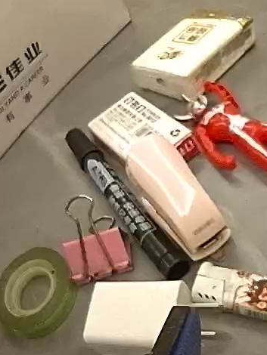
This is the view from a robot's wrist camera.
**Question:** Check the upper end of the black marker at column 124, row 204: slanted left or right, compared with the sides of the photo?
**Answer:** left

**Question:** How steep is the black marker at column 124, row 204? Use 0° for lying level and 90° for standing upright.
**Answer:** 1 deg

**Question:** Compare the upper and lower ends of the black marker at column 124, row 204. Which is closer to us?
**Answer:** lower

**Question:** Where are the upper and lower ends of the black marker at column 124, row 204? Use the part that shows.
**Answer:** column 70, row 129 and column 182, row 276

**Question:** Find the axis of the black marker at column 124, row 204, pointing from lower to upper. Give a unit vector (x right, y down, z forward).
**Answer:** [-0.45, -0.53, 0.72]

